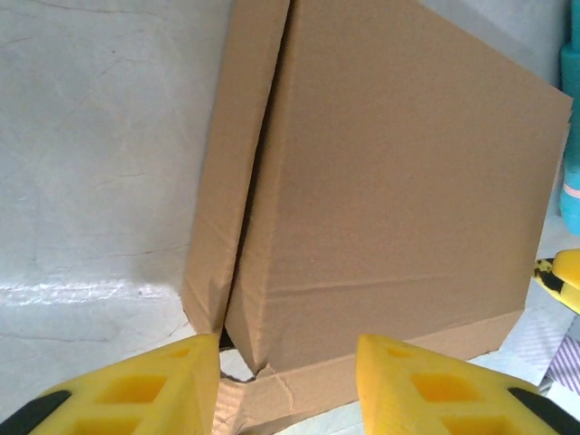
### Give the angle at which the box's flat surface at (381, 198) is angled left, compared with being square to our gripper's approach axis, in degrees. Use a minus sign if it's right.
-35

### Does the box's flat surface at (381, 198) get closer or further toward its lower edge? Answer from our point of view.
Further

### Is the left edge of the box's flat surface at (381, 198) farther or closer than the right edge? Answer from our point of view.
Closer

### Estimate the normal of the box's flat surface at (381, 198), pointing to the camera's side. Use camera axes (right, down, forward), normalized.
x=0.58, y=0.21, z=-0.79

